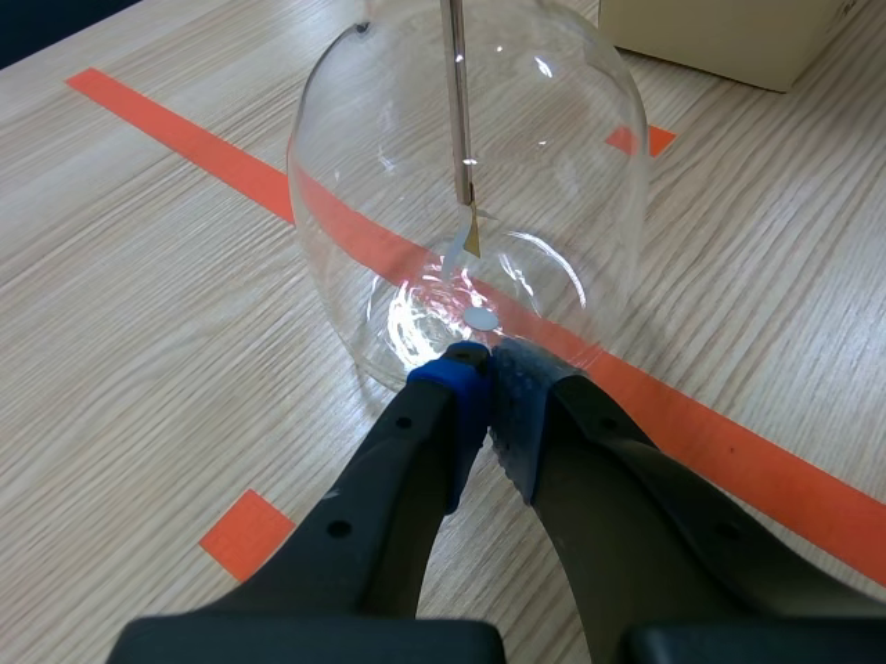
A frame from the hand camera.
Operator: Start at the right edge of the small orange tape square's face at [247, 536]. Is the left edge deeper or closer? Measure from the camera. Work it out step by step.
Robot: Normal (right, down, forward): [-0.13, -0.59, -0.80]
Result: Deeper.
